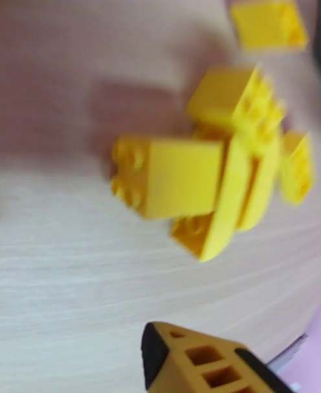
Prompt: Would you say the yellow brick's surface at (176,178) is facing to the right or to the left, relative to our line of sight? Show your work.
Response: Normal (right, down, forward): x=0.50, y=0.29, z=-0.82
Result: to the right

